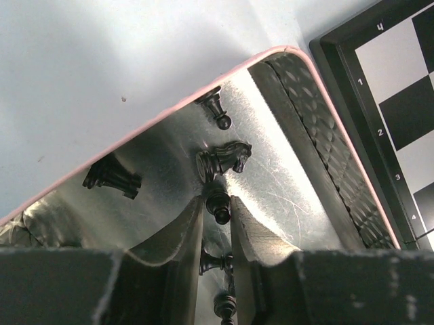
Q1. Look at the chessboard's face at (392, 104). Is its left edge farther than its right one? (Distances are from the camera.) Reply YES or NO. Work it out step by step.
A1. Normal (right, down, forward): [0.09, 0.25, -0.96]
Result: NO

